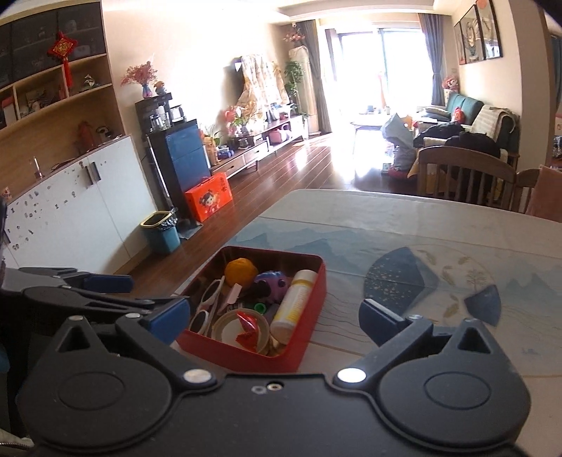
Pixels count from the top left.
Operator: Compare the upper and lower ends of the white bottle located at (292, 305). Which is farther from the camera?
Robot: Upper
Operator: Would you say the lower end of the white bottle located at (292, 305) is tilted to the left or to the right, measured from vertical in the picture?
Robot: Left
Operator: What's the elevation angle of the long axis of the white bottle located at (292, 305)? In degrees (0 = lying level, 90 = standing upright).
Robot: 1 degree
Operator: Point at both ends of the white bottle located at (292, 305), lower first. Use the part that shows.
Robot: (276, 341) and (308, 269)
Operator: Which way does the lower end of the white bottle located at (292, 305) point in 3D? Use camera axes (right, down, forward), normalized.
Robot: x=-0.35, y=0.54, z=-0.76
